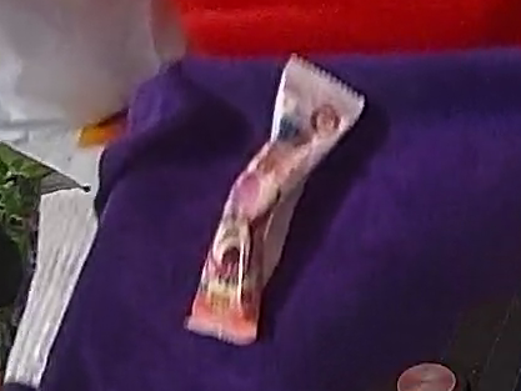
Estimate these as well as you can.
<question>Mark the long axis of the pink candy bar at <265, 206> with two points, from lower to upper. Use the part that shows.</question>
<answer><207, 340> and <330, 74></answer>
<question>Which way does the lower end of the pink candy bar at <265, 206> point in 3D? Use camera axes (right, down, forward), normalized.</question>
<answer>(-0.45, 0.86, -0.23)</answer>
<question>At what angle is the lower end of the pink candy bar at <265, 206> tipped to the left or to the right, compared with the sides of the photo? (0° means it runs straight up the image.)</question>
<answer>25° left.</answer>
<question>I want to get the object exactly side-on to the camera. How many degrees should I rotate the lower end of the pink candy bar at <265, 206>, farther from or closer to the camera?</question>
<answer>Turn it 13° farther from the camera.</answer>
